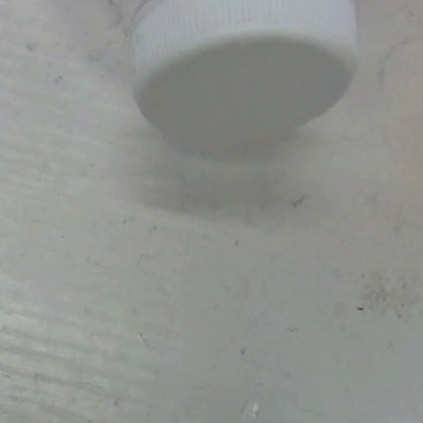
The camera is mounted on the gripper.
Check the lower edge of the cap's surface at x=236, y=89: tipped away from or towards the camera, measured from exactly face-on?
away from the camera

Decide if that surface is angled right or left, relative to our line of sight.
right

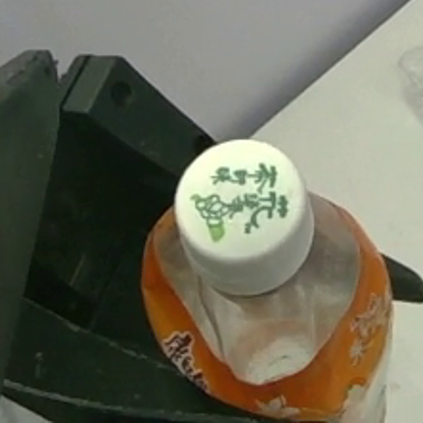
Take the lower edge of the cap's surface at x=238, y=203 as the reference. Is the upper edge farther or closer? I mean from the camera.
farther

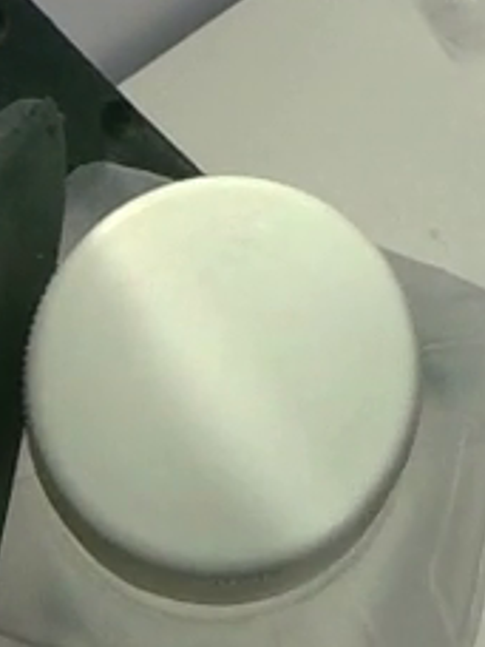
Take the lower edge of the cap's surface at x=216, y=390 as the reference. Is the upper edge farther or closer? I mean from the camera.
farther

